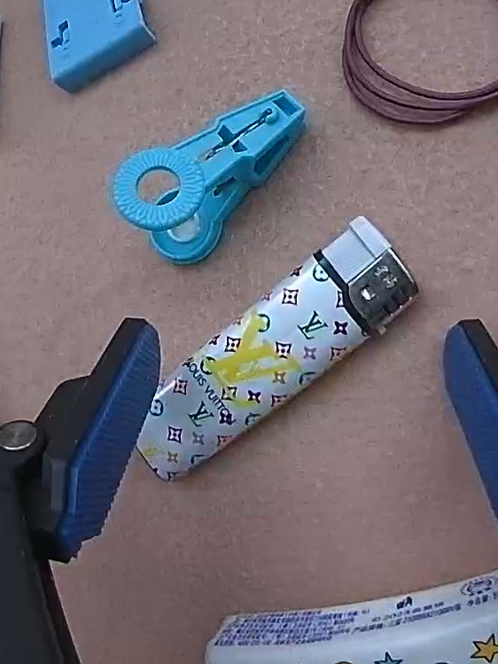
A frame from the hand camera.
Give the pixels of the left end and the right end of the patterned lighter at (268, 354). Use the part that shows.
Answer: (140, 458) and (393, 245)
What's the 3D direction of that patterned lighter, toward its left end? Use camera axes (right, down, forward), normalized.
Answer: (-0.73, 0.63, 0.26)
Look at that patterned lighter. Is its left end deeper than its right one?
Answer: Yes.
